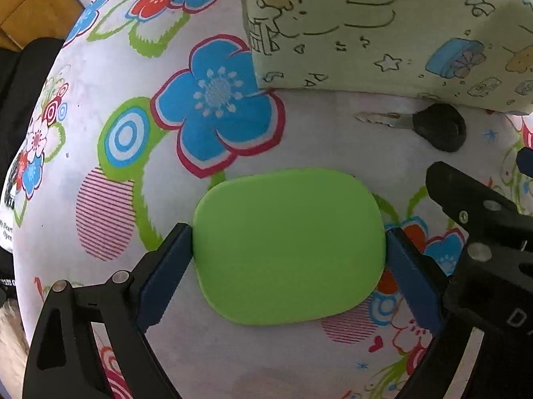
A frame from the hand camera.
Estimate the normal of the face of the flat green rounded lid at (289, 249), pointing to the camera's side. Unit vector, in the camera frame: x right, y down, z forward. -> (-0.09, -0.09, -0.99)
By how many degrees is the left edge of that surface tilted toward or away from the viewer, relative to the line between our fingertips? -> 1 degree away
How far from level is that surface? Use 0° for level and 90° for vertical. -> 1 degree
